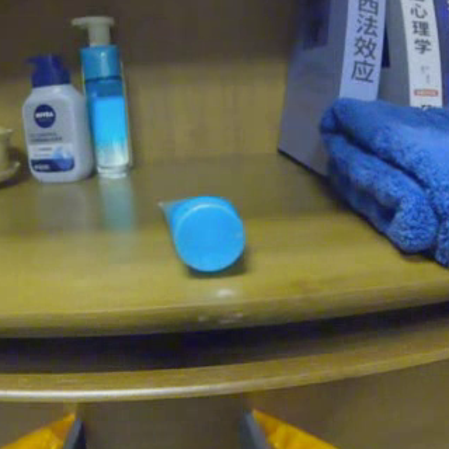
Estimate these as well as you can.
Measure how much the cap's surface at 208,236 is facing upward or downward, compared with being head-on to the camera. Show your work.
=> Normal (right, down, forward): [0.11, 0.16, -0.98]
Result: 11° downward
